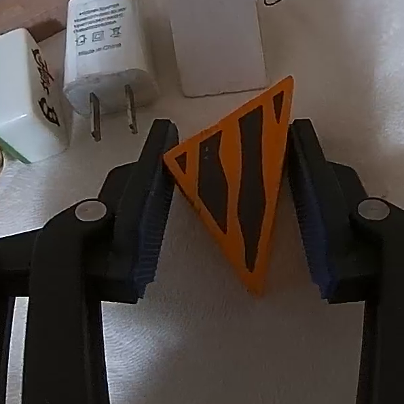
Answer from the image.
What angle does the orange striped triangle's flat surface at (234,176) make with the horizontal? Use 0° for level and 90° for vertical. 9 degrees
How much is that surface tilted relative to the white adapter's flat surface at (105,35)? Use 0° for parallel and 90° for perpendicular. 10 degrees
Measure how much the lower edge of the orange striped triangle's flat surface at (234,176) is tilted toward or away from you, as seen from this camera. 10 degrees toward
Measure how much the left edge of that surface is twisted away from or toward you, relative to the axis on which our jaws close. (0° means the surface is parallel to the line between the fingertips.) 2 degrees away
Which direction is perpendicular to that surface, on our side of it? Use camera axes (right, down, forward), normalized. (-0.10, -0.12, -0.99)
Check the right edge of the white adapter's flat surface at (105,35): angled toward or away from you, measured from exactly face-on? toward
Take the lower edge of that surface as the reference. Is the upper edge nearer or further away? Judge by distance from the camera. further away
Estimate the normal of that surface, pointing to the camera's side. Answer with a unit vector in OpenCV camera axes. (-0.16, -0.28, -0.95)
